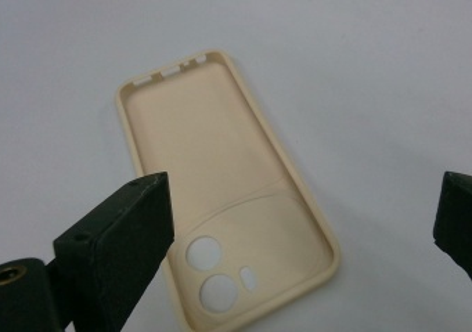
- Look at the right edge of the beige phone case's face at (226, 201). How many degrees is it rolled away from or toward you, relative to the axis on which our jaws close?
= toward by 3°
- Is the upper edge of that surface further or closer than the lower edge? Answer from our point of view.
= further
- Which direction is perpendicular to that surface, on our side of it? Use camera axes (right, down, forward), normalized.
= [-0.17, -0.47, -0.86]
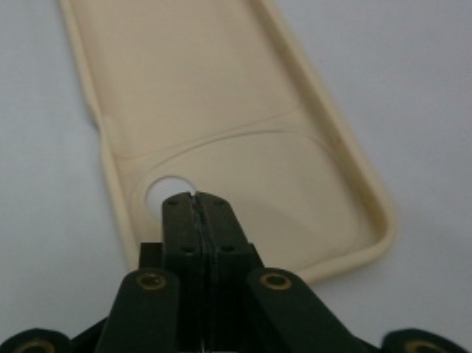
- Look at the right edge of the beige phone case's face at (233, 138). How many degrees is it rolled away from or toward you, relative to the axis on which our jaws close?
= toward by 4°
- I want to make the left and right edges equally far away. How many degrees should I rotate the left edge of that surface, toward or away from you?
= turn it away from me by 7°
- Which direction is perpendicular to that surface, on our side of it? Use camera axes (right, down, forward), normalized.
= [0.12, -0.42, -0.90]
